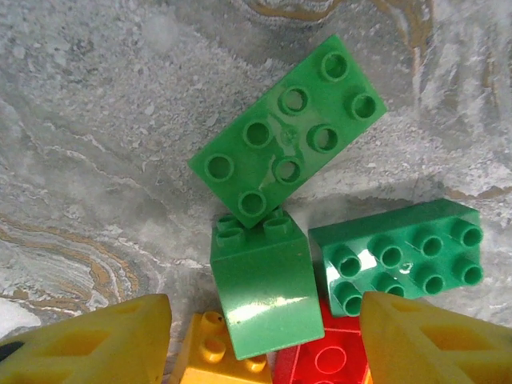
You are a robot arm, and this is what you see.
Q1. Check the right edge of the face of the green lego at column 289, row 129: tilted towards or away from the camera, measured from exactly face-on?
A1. Away.

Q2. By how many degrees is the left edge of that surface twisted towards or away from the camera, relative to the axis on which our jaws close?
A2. 8° towards.

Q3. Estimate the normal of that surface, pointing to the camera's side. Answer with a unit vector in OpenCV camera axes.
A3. (0.11, 0.21, -0.97)

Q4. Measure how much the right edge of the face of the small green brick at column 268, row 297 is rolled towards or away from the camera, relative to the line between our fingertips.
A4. 8° away.

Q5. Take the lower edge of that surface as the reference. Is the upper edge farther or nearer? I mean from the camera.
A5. Nearer.

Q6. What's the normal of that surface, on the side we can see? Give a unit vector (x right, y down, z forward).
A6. (0.11, 0.20, -0.97)

